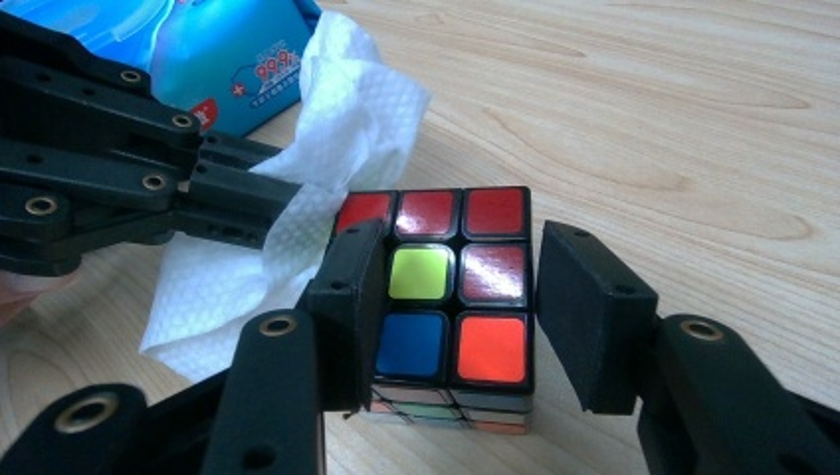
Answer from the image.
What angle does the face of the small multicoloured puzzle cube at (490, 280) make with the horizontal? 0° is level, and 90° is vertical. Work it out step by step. Normal (right, down, forward): x=-0.16, y=-0.52, z=-0.84
Up: x=-0.20, y=-0.53, z=-0.82
Result: 3°.
